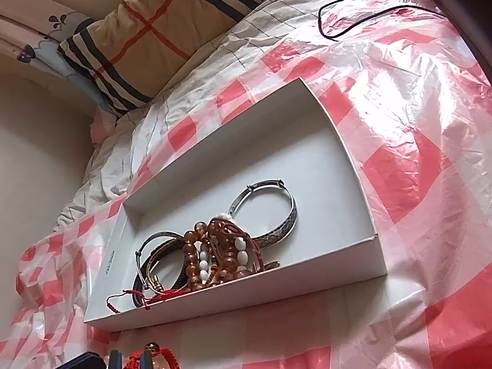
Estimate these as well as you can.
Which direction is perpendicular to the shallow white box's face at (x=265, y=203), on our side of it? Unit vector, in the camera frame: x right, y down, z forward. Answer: (-0.59, -0.58, -0.56)
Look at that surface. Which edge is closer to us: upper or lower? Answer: The lower edge
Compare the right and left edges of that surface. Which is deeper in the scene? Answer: The left edge
